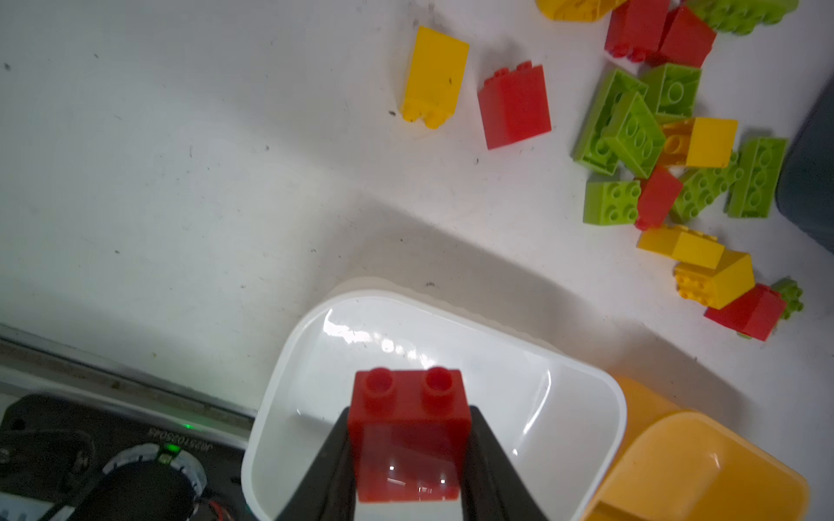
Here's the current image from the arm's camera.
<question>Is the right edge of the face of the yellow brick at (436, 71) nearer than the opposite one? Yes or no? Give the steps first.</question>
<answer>Normal (right, down, forward): [0.17, 0.23, -0.96]
Result: no</answer>
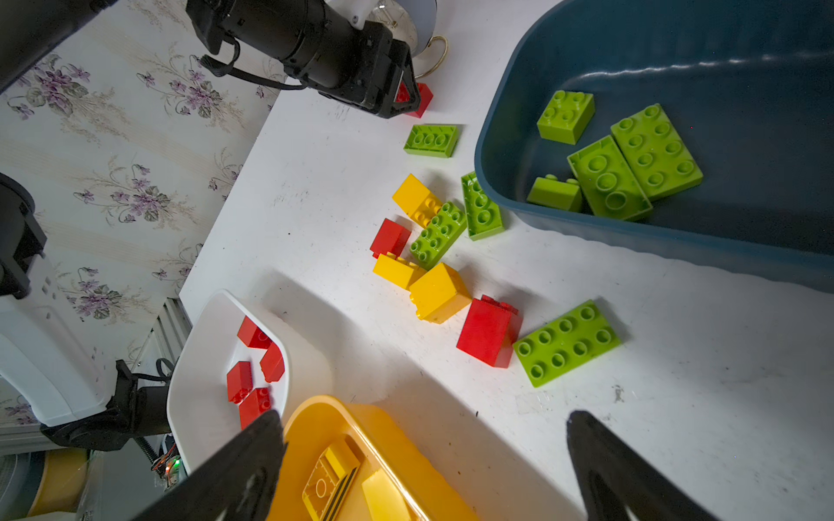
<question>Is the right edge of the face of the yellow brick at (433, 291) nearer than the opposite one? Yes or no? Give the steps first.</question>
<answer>Normal (right, down, forward): [-0.56, -0.29, -0.78]
Result: yes</answer>
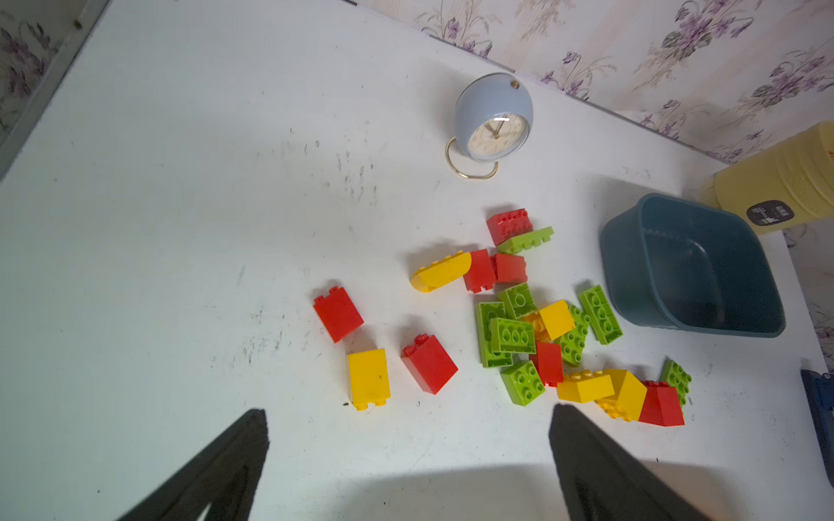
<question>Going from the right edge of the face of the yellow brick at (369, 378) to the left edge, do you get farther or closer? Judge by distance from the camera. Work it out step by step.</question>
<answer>Normal (right, down, forward): [0.29, -0.28, -0.91]
Result: closer</answer>
